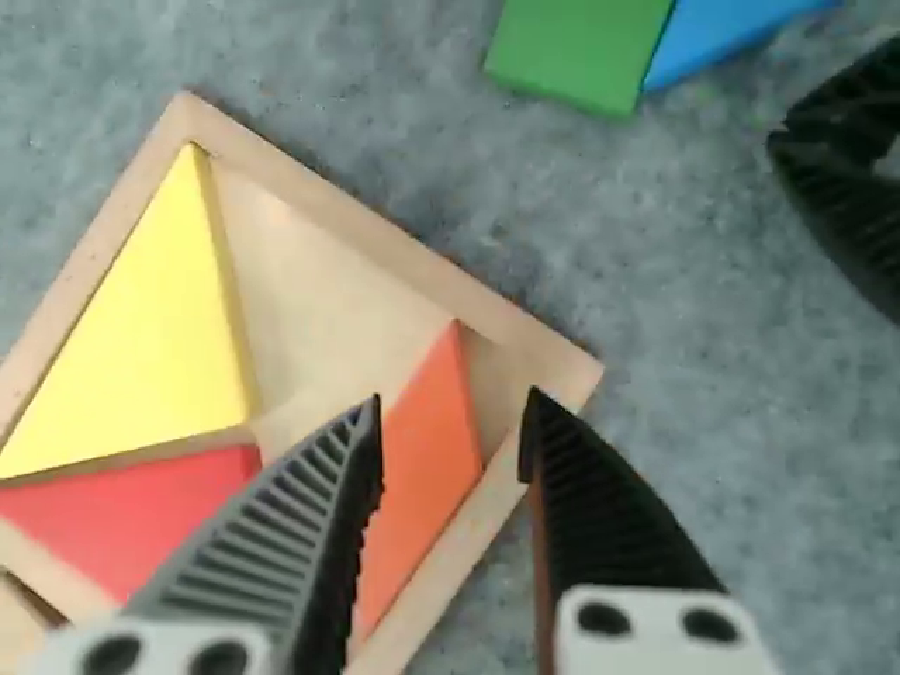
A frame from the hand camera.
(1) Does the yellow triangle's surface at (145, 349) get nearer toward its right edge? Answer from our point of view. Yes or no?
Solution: yes
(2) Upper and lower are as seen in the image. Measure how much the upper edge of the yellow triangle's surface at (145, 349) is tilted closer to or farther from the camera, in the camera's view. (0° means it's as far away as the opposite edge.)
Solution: 4 deg farther from the camera
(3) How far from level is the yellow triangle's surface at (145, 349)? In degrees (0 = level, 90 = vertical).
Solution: 1 deg
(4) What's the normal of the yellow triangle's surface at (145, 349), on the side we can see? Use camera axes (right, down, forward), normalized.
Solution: (-0.12, -0.07, -0.99)
